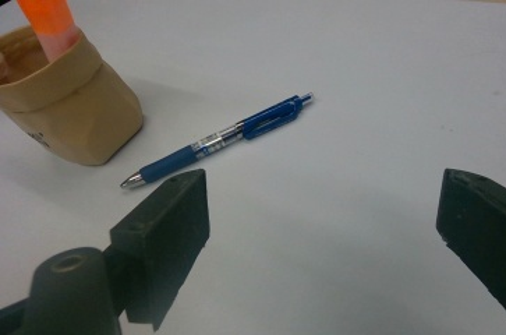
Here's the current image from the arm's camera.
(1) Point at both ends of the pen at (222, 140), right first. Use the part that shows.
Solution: (314, 98) and (120, 186)
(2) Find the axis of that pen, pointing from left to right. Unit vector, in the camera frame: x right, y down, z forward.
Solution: x=0.90, y=-0.43, z=0.04
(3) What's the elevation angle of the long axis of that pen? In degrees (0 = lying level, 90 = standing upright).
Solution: 1°
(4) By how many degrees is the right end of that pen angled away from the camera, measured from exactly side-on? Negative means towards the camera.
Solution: 0
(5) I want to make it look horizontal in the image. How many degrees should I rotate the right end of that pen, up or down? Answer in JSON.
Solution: {"turn": "down", "degrees": 24}
